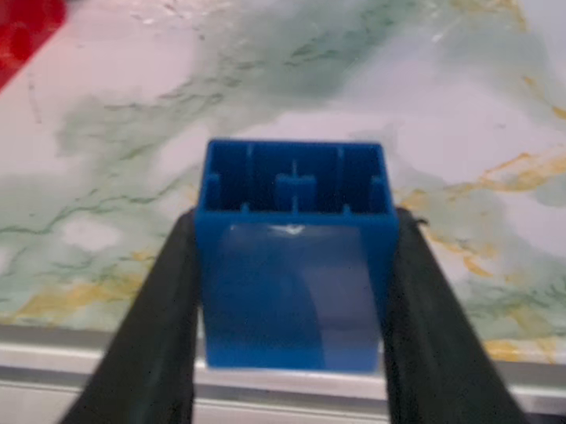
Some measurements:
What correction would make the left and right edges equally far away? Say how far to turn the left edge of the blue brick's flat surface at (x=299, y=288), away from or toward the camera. turn it 5° toward the camera
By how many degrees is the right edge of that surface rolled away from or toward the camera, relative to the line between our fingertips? 5° toward the camera
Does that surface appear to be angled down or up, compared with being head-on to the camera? down
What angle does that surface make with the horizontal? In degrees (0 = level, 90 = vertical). 2°
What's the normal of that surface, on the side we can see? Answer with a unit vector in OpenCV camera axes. (-0.07, 0.72, -0.69)
